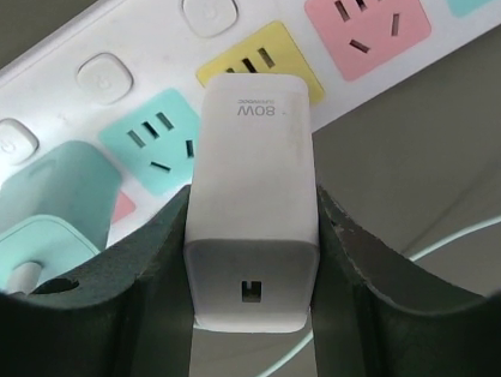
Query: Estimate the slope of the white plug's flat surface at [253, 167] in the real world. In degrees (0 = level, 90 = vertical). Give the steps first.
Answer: Normal (right, down, forward): [0.02, -0.58, -0.81]
Up: [0.08, 0.59, -0.80]
Result: 72 degrees.
